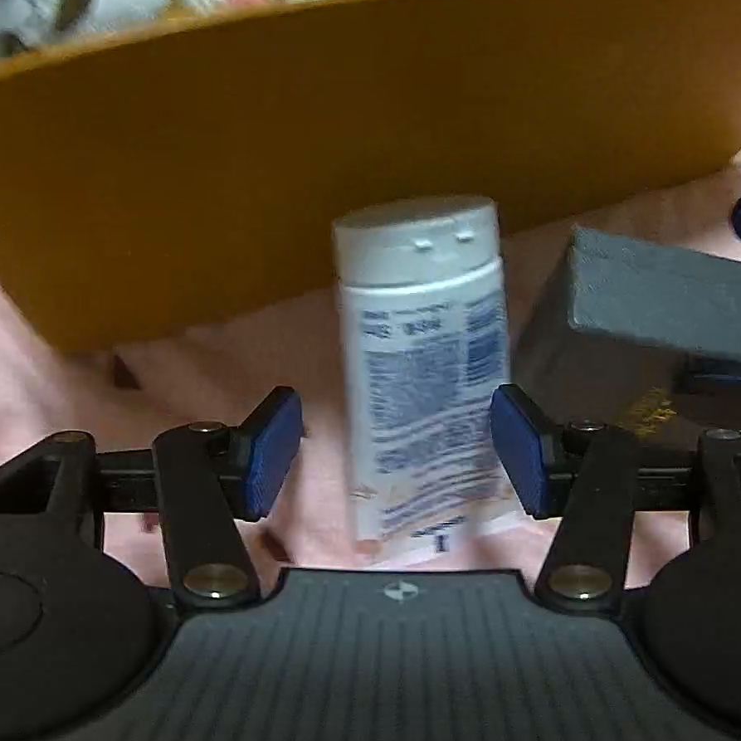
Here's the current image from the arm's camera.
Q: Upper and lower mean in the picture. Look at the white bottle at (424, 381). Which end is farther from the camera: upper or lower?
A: lower
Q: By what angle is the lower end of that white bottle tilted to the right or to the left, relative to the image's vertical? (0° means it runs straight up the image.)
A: right by 3 degrees
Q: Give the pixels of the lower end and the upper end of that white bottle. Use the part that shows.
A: (433, 562) and (413, 198)
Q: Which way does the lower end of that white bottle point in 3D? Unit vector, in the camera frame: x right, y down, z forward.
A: (0.08, 0.85, 0.53)
